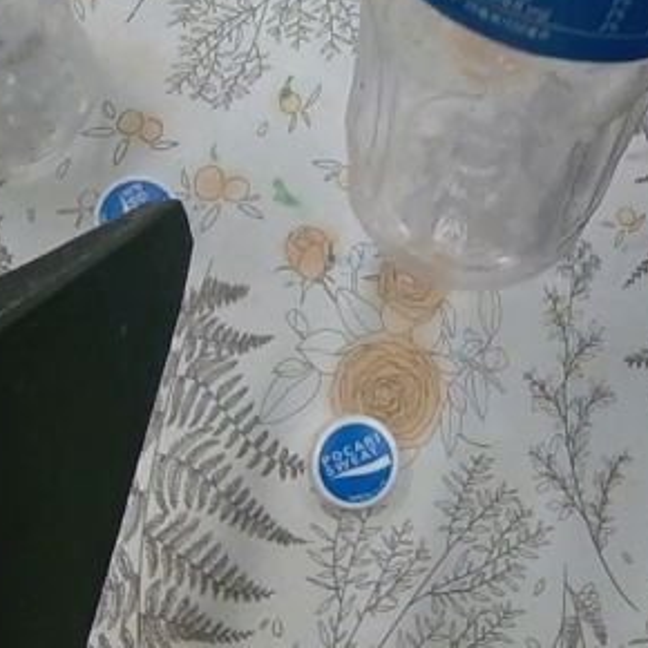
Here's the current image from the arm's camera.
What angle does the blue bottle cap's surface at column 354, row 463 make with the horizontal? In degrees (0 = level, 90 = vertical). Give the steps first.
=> Normal (right, down, forward): (0.06, -0.08, -0.99)
Up: (0.08, -0.10, -0.99)
Result: 1°
